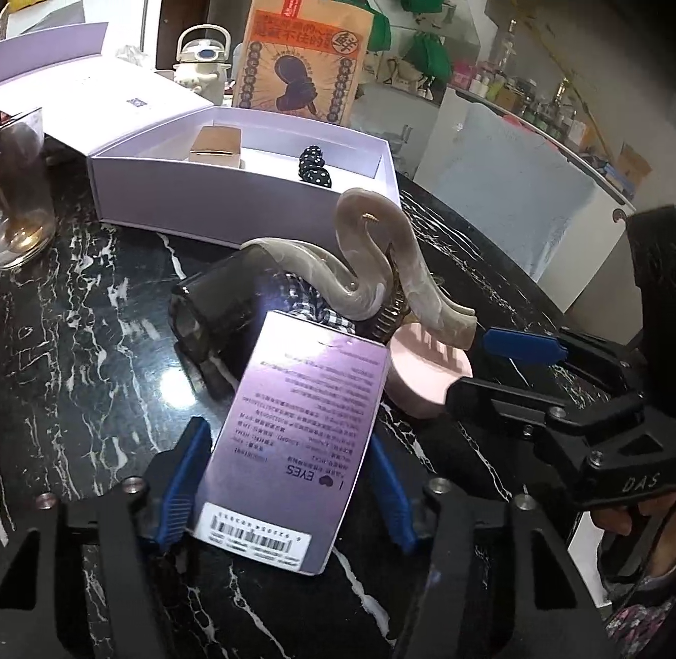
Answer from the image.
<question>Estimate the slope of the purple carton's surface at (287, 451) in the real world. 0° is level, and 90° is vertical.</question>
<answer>15 deg</answer>
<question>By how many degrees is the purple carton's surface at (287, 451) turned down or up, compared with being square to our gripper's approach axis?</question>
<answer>40 deg up</answer>
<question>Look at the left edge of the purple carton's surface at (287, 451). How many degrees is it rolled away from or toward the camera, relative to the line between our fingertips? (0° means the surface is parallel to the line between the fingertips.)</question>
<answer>1 deg toward the camera</answer>
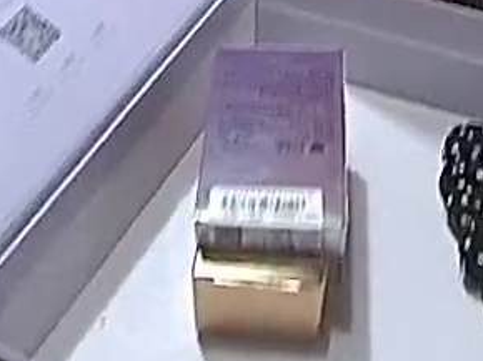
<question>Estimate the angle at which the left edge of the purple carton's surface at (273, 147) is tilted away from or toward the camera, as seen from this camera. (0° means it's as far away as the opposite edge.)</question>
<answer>3 deg toward the camera</answer>
